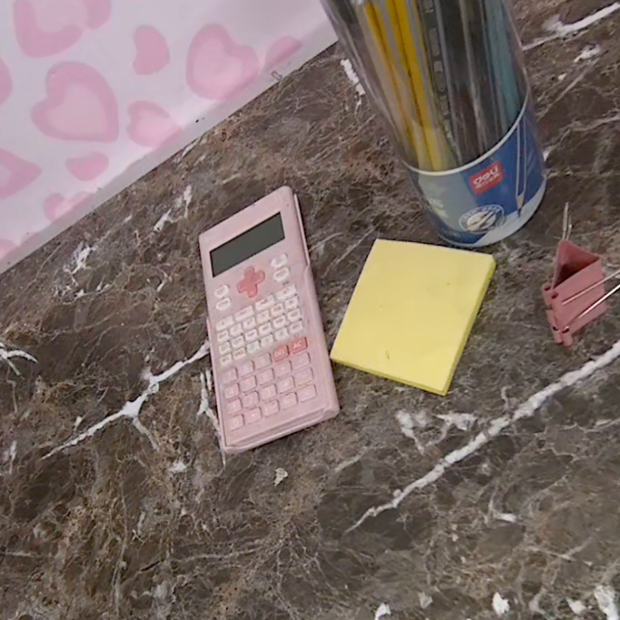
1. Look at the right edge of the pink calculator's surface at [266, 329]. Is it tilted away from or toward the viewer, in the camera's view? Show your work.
Normal (right, down, forward): [-0.44, -0.42, -0.80]
Result: Toward the viewer.
